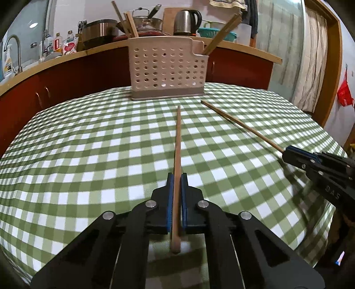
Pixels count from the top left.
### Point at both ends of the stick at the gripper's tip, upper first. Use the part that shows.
x=178, y=105 and x=175, y=253

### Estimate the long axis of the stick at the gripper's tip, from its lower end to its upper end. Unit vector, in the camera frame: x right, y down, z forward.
[0.02, -0.61, 0.80]

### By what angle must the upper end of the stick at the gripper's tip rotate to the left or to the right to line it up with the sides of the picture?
Turn it to the left by 1°

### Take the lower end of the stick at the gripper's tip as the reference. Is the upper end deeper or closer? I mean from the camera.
Deeper

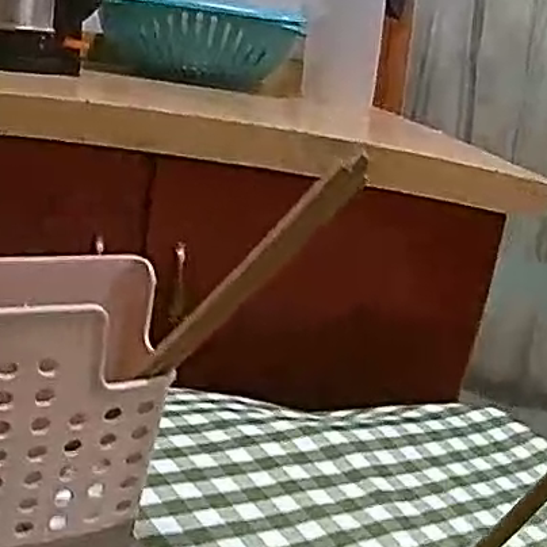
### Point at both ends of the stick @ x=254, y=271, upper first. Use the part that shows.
x=364, y=156 and x=139, y=382

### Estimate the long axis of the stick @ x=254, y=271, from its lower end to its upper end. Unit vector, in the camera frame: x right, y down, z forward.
[0.68, -0.65, -0.33]

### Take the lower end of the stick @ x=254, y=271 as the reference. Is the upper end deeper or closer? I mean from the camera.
Closer

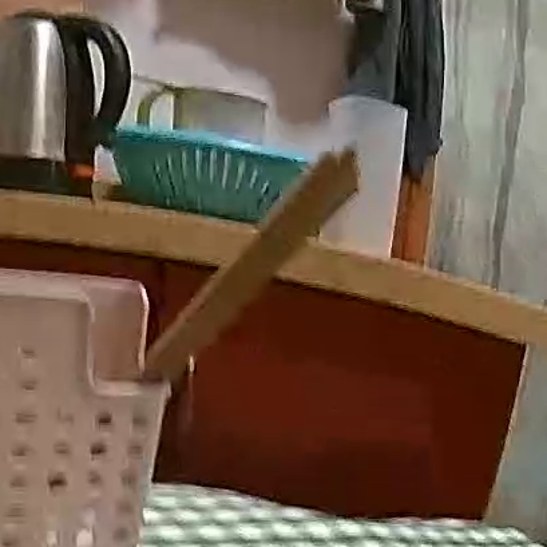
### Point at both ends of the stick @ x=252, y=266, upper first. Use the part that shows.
x=356, y=152 and x=147, y=382

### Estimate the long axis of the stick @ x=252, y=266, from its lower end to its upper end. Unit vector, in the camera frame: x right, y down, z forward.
[0.67, -0.72, -0.18]

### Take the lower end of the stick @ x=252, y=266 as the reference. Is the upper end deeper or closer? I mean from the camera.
Closer

